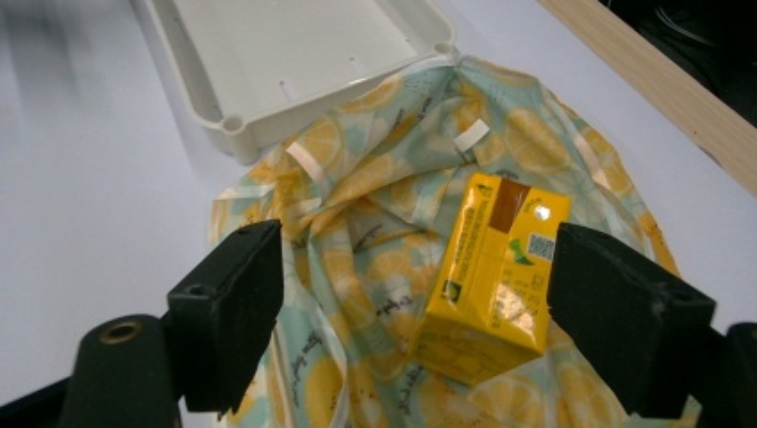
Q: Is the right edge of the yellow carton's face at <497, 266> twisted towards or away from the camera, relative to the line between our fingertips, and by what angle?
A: 0 degrees
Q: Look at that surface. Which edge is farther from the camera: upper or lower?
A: upper
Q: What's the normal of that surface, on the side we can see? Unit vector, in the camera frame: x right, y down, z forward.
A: x=0.01, y=-0.49, z=-0.87
